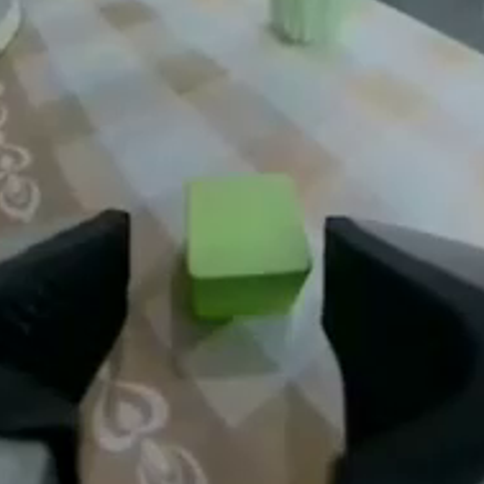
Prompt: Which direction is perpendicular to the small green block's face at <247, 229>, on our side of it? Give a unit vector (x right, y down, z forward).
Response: x=0.09, y=-0.47, z=-0.88

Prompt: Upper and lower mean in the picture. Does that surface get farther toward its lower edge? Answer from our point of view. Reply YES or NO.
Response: NO

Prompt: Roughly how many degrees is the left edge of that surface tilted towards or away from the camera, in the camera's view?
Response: 6° towards.

